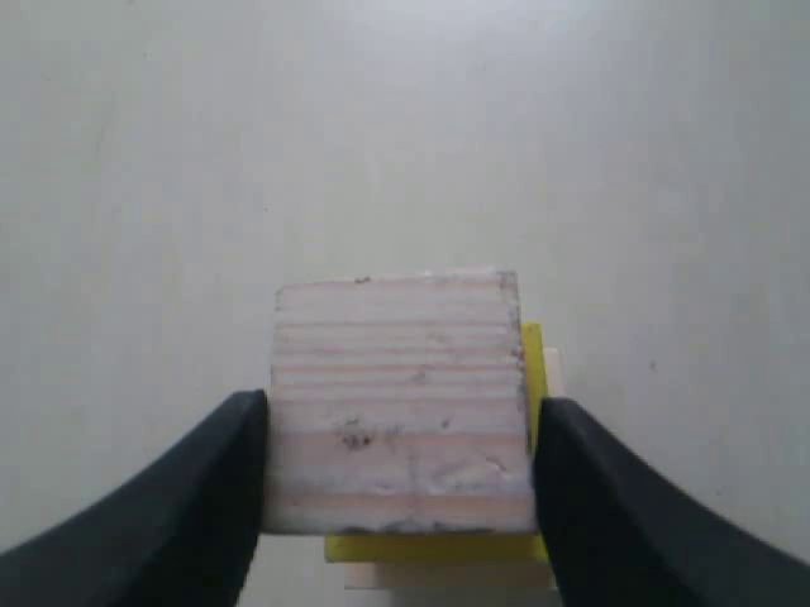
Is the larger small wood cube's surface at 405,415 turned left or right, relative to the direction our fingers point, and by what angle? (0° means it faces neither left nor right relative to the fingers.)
13 deg left.

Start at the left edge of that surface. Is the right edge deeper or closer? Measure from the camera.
Closer.

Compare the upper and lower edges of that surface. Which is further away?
The upper edge.

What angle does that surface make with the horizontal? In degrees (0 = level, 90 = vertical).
1 deg.

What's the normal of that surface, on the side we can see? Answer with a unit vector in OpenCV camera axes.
x=-0.16, y=-0.32, z=-0.93

